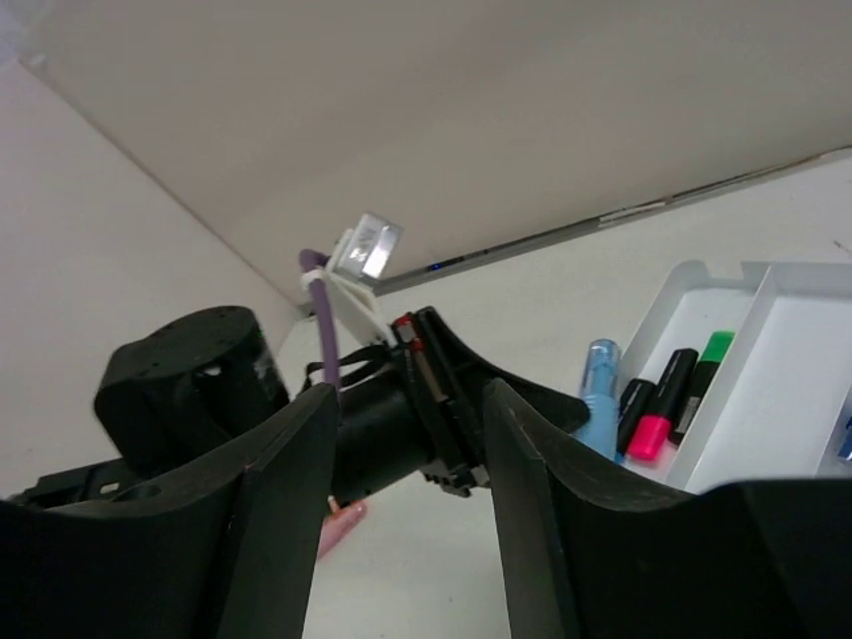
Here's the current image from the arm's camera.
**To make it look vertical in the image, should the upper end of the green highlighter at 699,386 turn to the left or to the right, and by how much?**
Turn it 23° left.

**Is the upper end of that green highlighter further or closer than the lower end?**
Further.

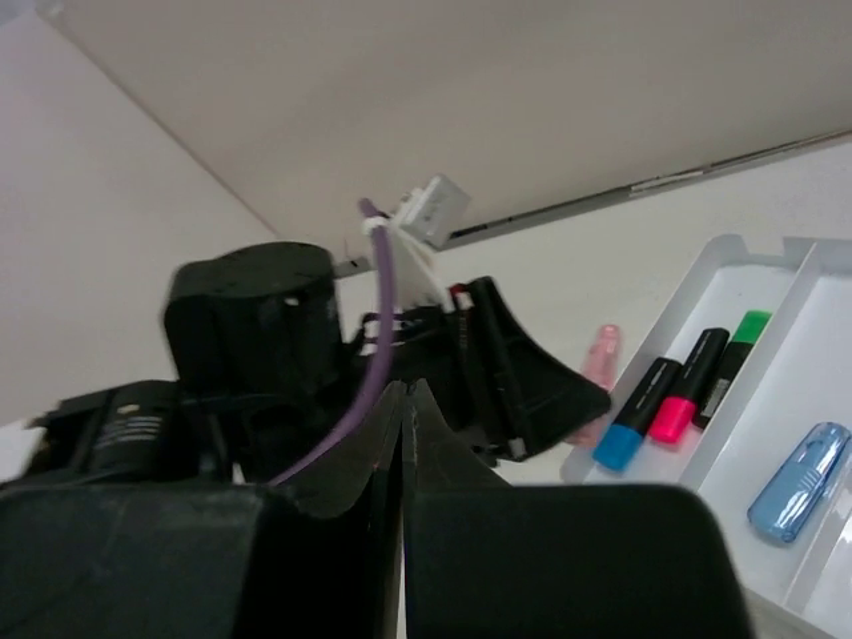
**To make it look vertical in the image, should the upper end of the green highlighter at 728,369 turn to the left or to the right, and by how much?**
Turn it 27° left.

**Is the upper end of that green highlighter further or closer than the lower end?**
Further.

